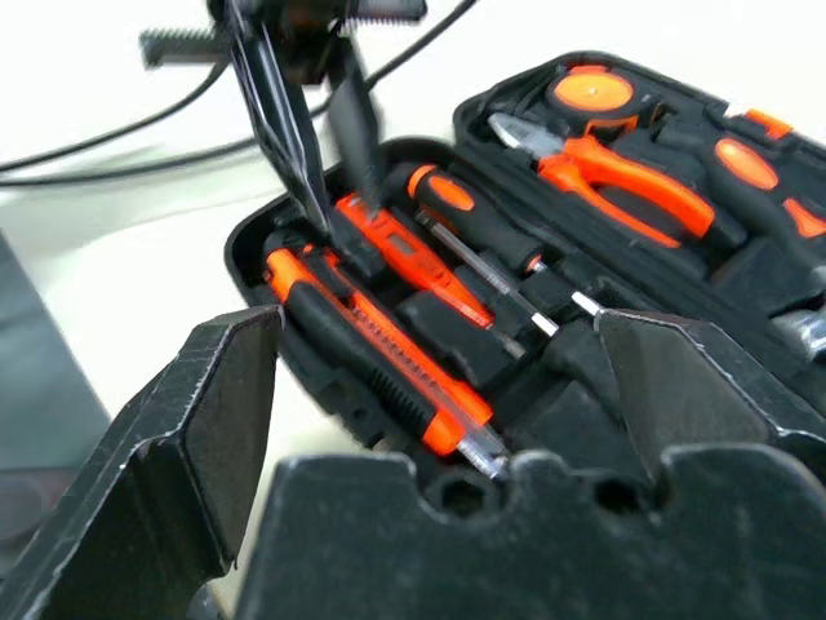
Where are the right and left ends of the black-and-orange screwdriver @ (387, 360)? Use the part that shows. (504, 472) and (274, 250)
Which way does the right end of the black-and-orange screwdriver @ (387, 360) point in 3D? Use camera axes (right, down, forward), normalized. (0.69, 0.61, -0.40)
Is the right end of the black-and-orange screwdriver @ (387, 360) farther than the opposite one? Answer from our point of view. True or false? False.
